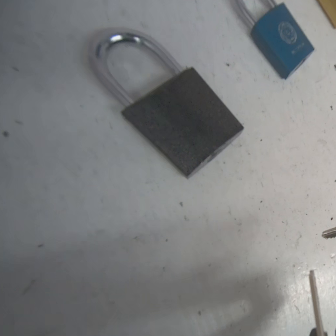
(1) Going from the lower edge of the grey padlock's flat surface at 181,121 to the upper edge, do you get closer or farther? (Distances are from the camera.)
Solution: Farther.
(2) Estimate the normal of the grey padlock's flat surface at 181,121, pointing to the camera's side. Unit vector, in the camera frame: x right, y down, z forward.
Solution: x=-0.05, y=-0.27, z=-0.96
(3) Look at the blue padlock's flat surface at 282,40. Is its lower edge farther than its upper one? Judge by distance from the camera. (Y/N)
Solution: N
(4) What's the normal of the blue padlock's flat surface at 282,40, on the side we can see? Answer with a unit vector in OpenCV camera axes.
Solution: x=-0.09, y=-0.16, z=-0.98
